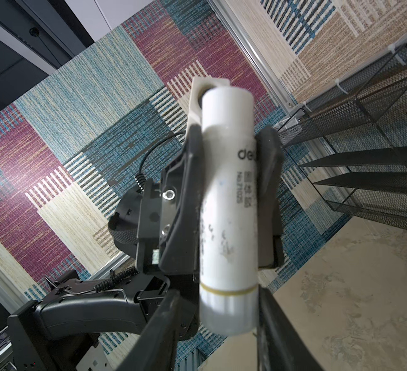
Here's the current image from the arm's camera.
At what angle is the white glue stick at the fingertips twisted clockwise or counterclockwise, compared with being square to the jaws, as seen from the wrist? 0 deg
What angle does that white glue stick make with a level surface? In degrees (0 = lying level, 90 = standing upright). 51 deg
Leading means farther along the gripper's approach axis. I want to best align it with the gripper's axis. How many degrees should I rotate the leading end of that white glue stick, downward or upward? turn it 62 deg down
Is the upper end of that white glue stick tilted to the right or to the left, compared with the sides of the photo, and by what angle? 0 deg
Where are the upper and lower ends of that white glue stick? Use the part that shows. (228, 86) and (229, 335)
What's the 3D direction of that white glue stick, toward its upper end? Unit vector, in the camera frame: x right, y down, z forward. (-0.01, -1.00, 0.00)
